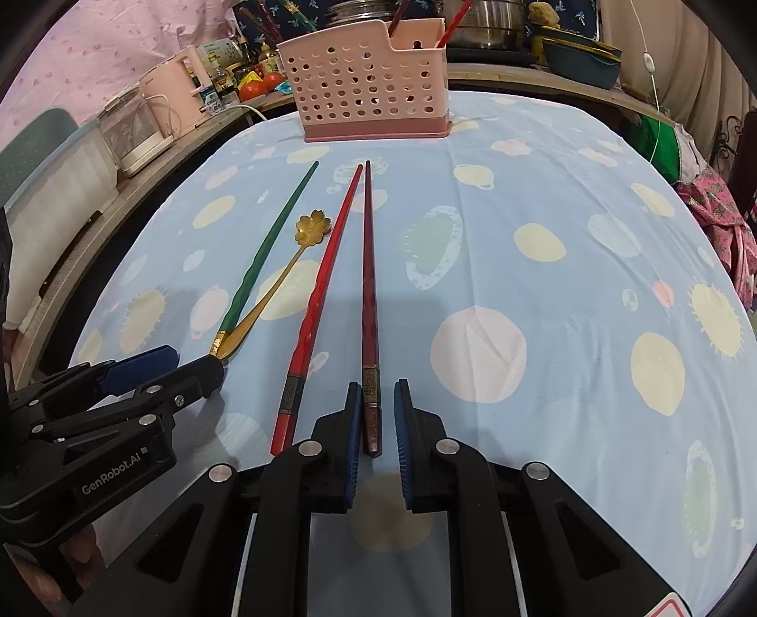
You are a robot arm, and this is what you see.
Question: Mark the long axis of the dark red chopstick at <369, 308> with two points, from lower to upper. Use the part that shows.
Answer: <373, 457> and <367, 160>

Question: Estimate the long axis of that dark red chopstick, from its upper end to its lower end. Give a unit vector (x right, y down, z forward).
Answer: (0.03, 0.80, -0.60)

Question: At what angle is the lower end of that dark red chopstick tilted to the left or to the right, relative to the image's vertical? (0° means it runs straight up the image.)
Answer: 1 degree to the right.

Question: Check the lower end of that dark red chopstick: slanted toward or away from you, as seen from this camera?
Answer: Toward me.

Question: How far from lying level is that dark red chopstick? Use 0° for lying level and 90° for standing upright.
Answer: 0 degrees.

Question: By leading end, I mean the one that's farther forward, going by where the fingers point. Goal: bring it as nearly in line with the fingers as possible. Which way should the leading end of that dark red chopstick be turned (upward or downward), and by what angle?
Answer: Turn it 41 degrees downward.

